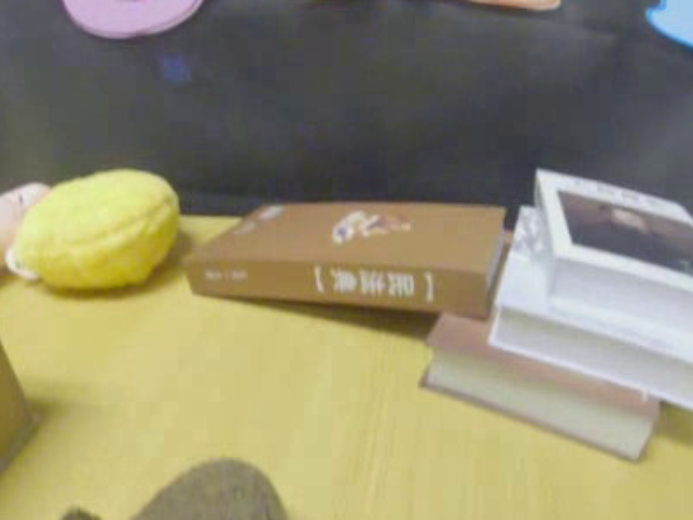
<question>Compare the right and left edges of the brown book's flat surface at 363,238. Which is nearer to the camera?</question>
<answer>right</answer>
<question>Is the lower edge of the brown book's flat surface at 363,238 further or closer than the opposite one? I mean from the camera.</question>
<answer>closer</answer>
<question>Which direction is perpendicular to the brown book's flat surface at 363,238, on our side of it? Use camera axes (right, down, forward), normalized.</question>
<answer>[-0.13, -0.92, -0.37]</answer>
